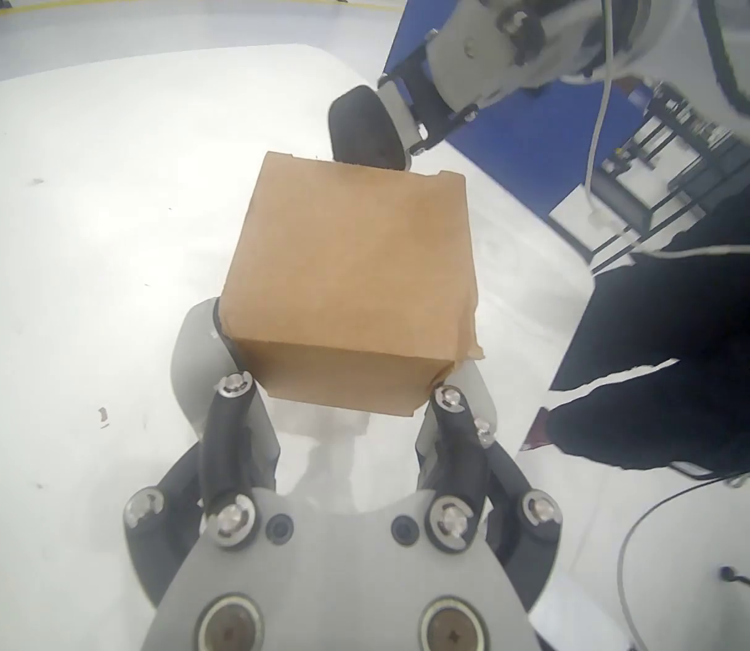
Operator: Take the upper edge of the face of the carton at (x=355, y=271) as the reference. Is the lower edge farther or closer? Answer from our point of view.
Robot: Closer
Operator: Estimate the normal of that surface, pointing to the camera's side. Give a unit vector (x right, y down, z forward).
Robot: (0.09, -0.32, -0.94)
